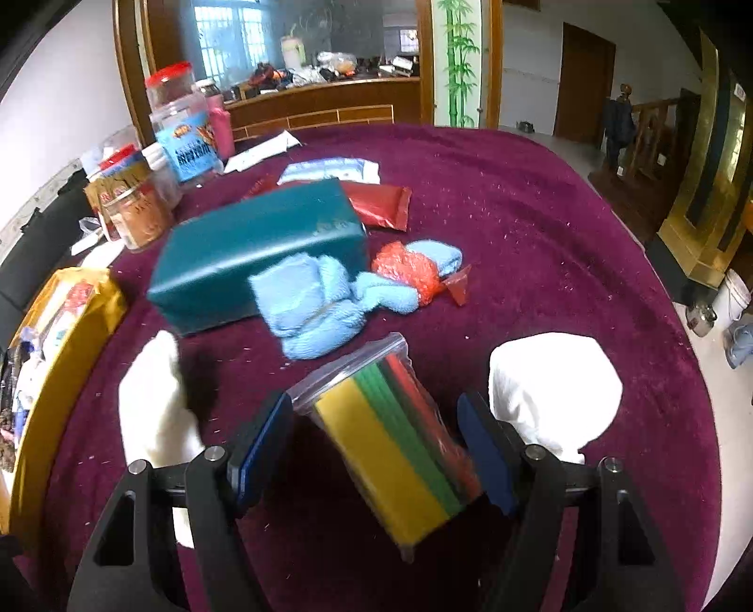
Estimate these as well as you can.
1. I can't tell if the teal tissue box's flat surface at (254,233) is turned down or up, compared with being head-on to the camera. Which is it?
Up
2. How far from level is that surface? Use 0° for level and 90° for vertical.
4 deg
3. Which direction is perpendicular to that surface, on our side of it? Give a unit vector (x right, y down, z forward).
[-0.03, -0.62, -0.79]
